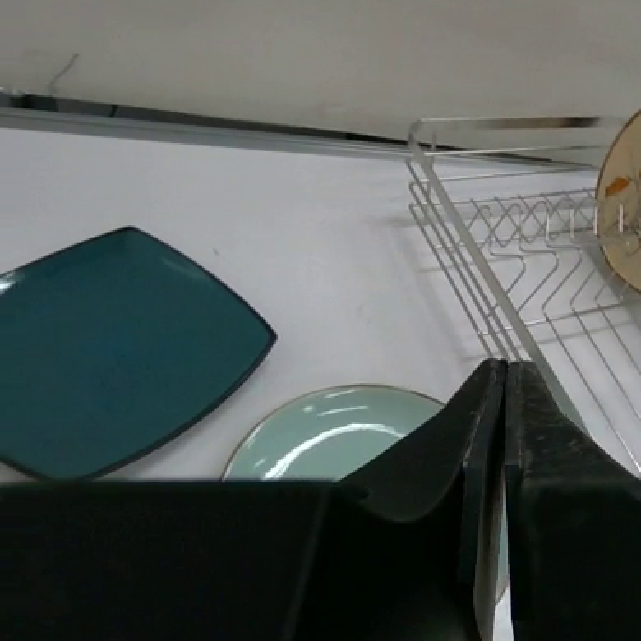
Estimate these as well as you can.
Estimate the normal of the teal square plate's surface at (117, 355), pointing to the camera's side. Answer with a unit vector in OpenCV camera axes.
x=0.07, y=-0.60, z=-0.79
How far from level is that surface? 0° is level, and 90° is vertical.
3 degrees
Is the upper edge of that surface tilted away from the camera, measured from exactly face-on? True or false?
true
